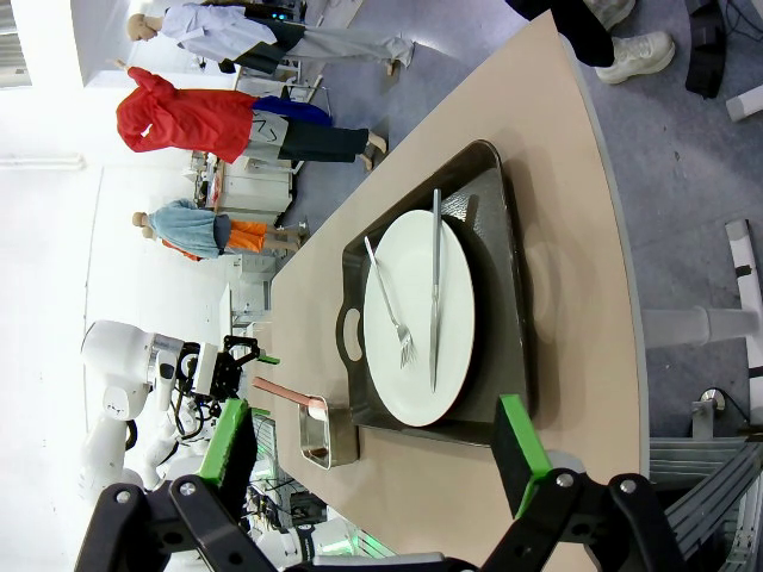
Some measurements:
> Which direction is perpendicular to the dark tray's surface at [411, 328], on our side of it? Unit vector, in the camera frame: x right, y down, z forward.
x=-0.86, y=-0.06, z=-0.51
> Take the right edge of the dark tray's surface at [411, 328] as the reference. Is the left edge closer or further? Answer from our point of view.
Further
